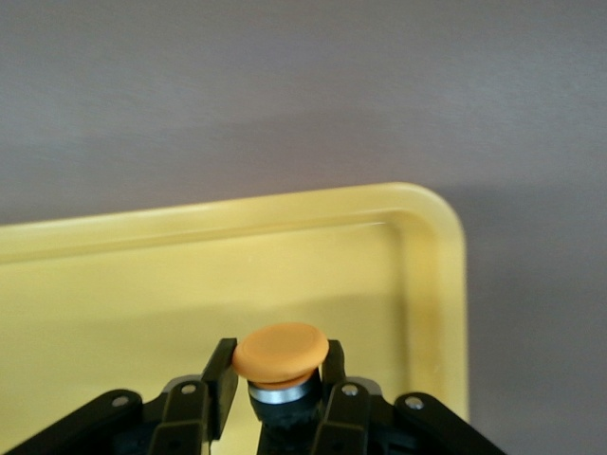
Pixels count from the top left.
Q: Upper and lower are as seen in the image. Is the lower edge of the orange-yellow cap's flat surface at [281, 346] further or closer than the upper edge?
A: Closer
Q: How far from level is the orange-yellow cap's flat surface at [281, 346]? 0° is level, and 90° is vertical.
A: 81 deg
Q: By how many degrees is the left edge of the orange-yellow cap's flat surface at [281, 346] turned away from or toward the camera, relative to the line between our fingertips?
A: Away by 2 deg
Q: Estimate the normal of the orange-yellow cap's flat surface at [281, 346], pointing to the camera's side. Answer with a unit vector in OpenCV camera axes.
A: (-0.04, -0.95, -0.32)
